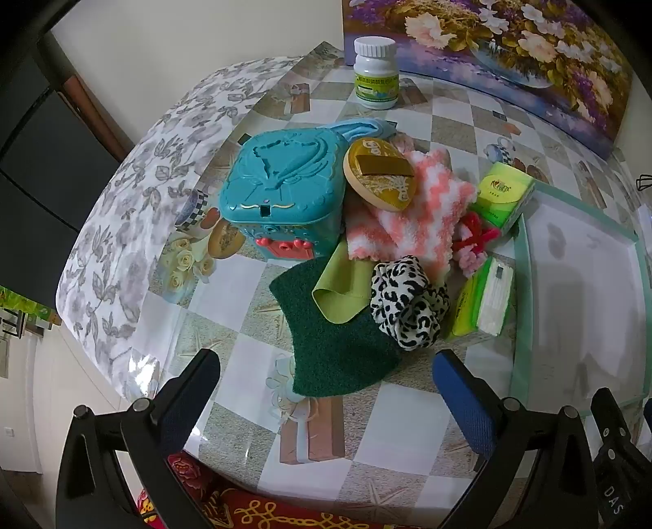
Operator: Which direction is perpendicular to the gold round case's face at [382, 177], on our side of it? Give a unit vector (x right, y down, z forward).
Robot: [0.30, -0.17, -0.94]
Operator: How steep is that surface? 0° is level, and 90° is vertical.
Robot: 30 deg
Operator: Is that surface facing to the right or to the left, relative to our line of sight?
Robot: to the right
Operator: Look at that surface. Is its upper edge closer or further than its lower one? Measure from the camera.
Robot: further
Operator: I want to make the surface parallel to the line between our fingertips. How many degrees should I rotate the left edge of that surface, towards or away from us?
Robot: turn it 16 deg away from us
